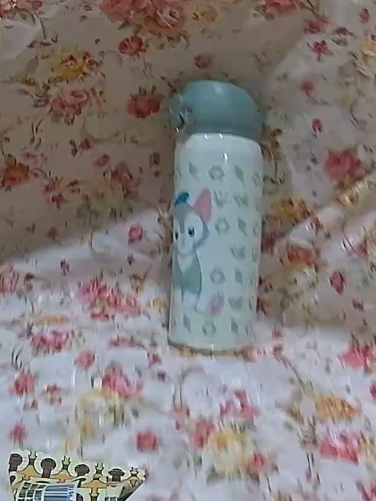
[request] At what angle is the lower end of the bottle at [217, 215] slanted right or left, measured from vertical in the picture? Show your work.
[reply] Ends: lower [209, 353]; upper [217, 79]
Result: 2° left
